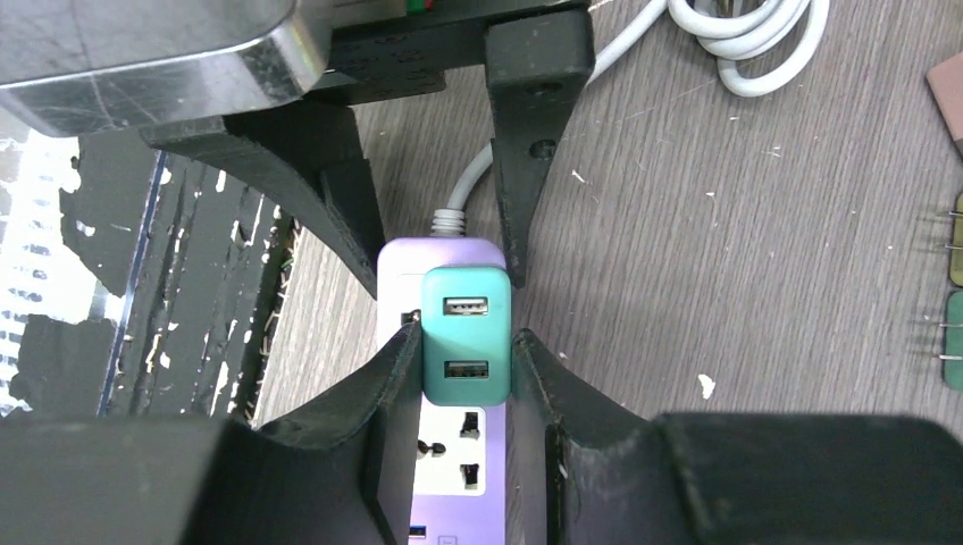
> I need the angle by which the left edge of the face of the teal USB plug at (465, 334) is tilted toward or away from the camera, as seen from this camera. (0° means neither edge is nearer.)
3° away
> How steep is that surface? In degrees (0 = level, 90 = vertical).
2°
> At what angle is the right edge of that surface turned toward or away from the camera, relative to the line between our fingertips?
2° toward
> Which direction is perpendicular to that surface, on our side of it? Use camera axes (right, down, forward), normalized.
x=-0.02, y=-0.04, z=-1.00
